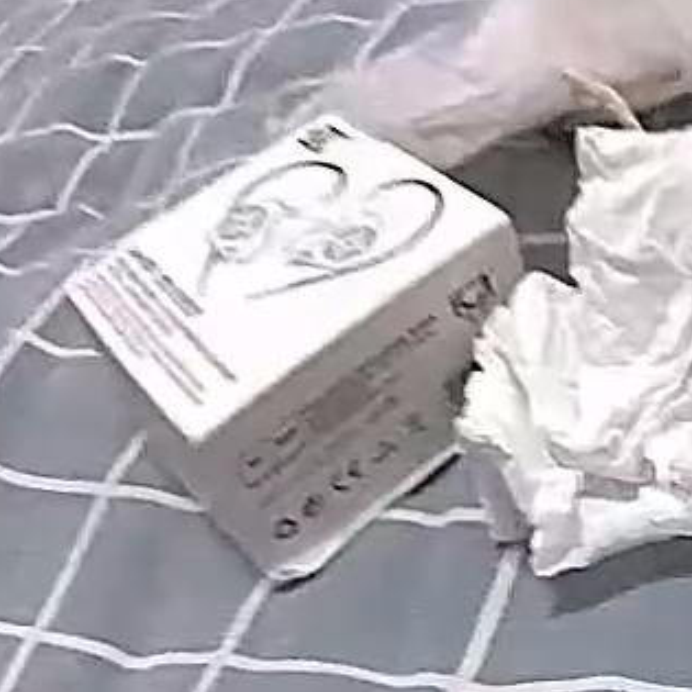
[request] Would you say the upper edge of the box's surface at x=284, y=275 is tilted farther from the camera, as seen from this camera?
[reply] yes
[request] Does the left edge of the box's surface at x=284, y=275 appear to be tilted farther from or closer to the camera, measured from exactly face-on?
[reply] farther
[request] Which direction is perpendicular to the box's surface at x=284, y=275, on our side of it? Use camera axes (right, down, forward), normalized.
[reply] x=-0.33, y=-0.73, z=-0.60
